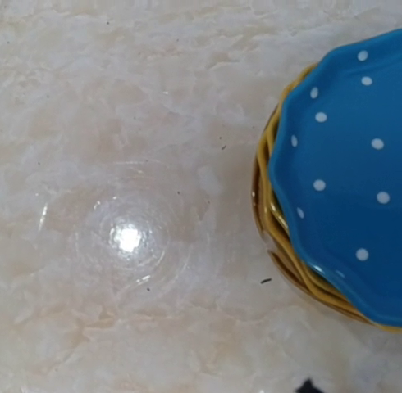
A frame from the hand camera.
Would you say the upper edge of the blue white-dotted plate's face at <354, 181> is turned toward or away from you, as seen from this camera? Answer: away from me
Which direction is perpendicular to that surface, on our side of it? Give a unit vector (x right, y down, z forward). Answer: x=-0.16, y=-0.36, z=-0.92
